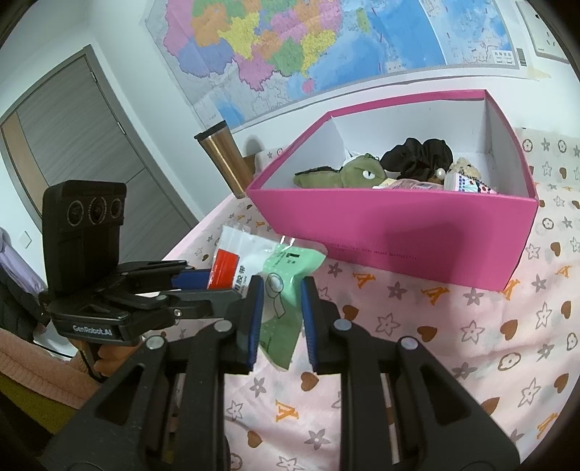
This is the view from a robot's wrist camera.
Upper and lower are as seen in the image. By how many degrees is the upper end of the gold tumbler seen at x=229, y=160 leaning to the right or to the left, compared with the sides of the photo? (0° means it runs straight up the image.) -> 30° left
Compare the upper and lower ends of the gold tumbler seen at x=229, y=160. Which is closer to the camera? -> Upper
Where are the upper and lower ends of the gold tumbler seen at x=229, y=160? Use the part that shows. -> x=210, y=126 and x=248, y=194
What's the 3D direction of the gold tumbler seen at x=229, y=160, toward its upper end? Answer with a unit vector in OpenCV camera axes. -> (-0.37, -0.70, -0.61)
